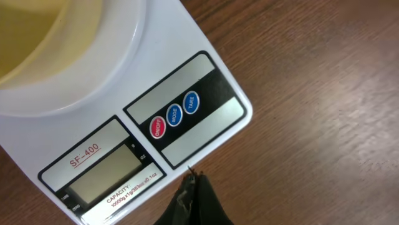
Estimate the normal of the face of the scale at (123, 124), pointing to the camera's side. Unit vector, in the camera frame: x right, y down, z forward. [0.11, 0.14, -0.98]
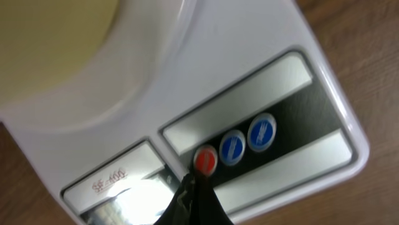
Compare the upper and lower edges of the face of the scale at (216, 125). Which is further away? lower
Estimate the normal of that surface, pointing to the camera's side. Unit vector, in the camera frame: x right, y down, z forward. [-0.16, 0.27, -0.95]
